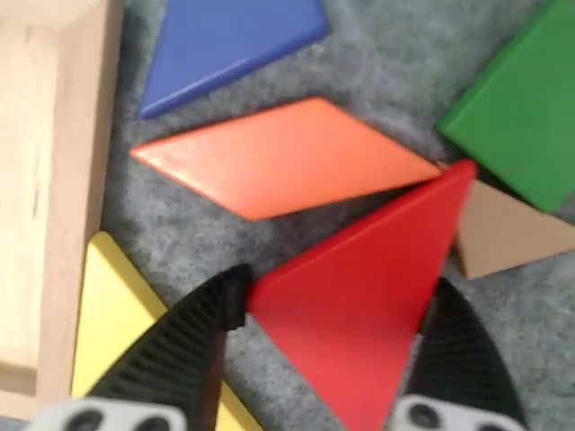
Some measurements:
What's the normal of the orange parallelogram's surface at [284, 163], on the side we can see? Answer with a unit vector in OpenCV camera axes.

(-0.04, 0.35, -0.94)

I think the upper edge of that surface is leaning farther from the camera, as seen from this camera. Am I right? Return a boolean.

false

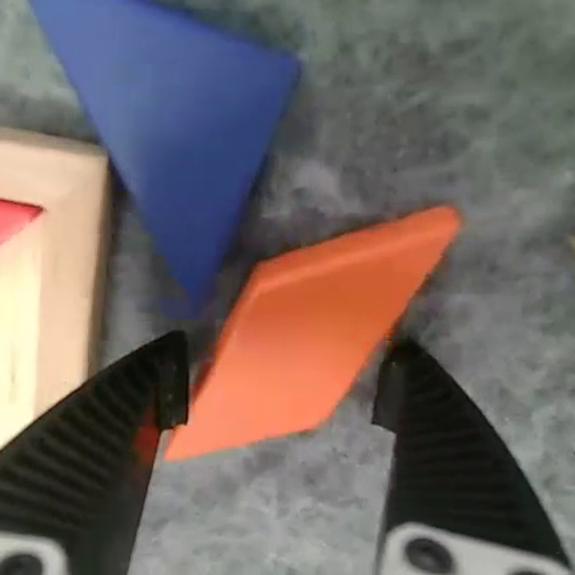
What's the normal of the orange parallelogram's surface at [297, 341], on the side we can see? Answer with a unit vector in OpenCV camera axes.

(0.10, 0.55, -0.83)

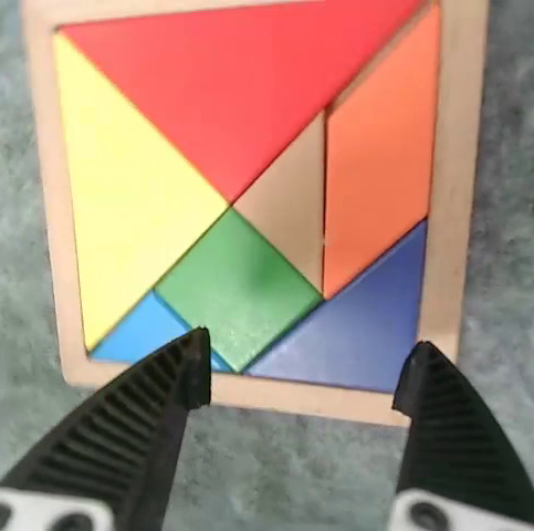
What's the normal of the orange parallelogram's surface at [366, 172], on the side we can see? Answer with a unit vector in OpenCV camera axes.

(-0.28, 0.24, -0.93)

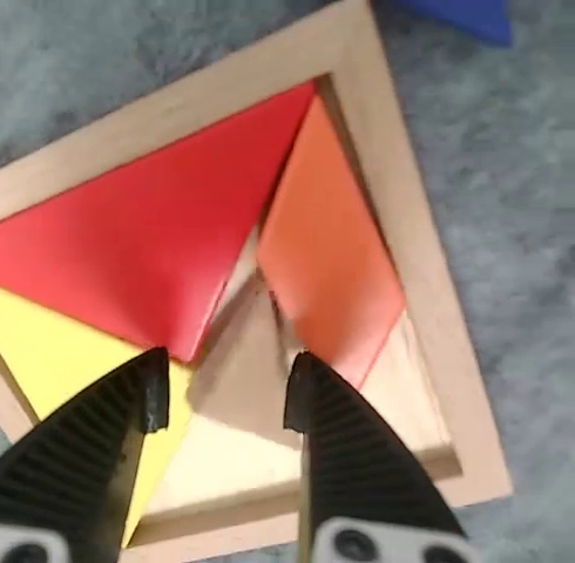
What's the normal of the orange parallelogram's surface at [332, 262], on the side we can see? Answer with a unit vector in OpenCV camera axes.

(0.03, 0.41, -0.91)

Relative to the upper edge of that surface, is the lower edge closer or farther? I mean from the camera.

farther

